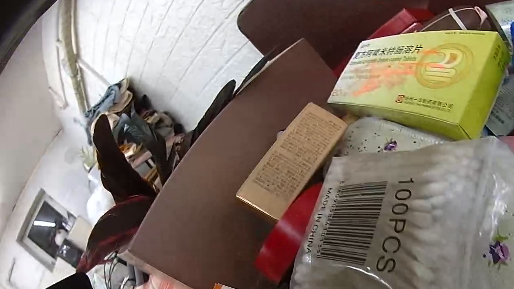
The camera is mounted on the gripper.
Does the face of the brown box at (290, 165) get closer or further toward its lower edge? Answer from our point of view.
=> closer
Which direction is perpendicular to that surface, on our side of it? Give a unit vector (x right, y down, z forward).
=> (-0.11, -0.47, -0.88)
